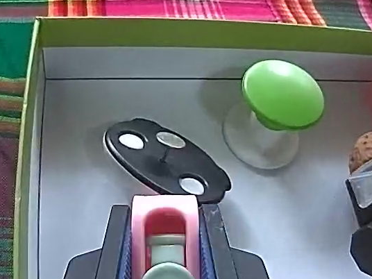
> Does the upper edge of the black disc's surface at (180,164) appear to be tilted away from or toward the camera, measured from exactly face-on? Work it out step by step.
Normal (right, down, forward): (0.39, -0.70, -0.60)
Result: away
